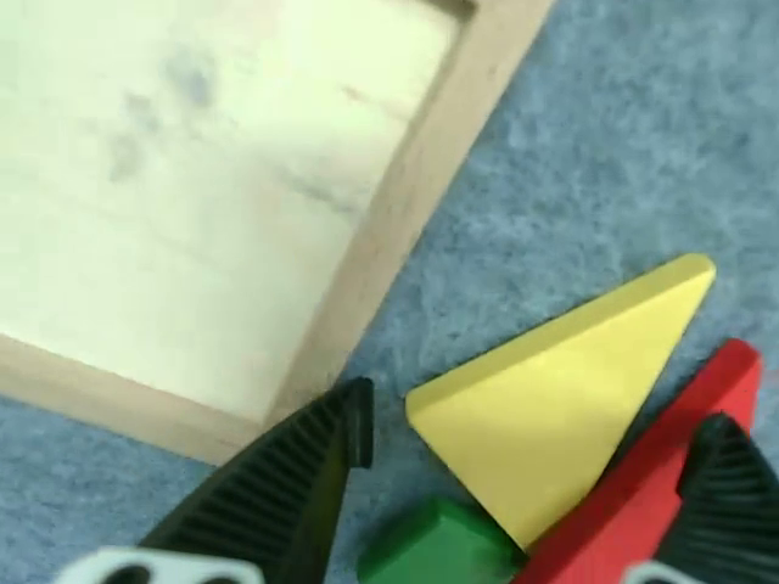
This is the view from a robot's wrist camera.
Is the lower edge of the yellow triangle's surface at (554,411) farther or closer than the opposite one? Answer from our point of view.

farther

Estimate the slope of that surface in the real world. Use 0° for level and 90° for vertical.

2°

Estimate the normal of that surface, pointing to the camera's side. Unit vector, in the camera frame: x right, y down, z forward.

[0.00, 0.50, -0.86]

